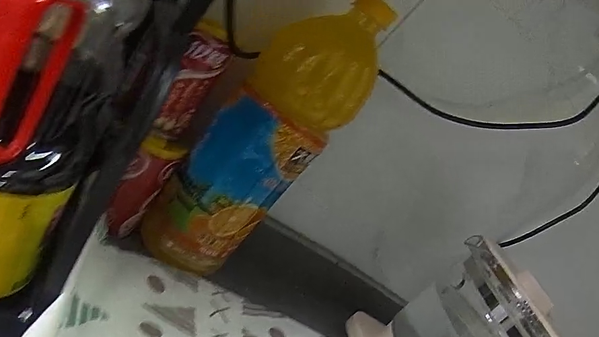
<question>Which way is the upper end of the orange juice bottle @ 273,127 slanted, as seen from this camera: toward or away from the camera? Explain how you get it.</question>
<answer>Ends: upper 384,1; lower 166,264
Axis, lower to upper (right, down, forward): [0.64, -0.75, -0.18]
Result: toward the camera</answer>
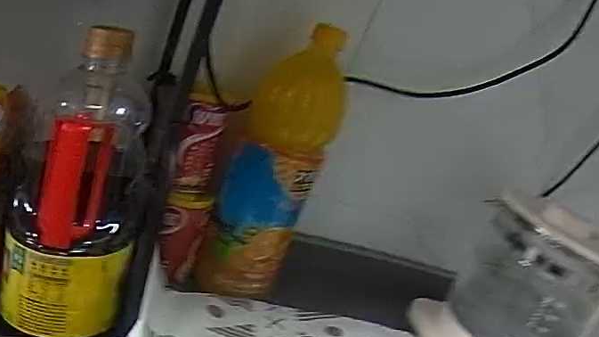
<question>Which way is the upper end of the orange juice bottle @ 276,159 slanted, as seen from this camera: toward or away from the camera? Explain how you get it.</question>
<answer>Ends: upper 333,26; lower 223,295
Axis, lower to upper (right, down, forward): [0.36, -0.91, -0.21]
Result: toward the camera</answer>
